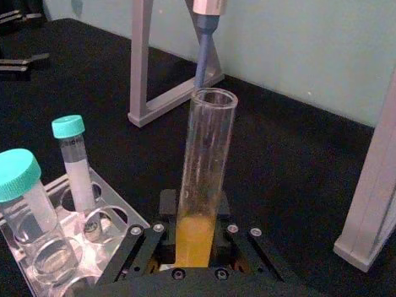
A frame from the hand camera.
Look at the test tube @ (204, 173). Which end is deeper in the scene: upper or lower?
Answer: Lower
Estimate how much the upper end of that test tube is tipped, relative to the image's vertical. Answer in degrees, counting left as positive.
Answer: -7
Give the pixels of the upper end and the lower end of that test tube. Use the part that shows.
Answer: (214, 88) and (192, 269)
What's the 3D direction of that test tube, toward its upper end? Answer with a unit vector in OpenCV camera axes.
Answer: [0.10, -0.86, -0.51]
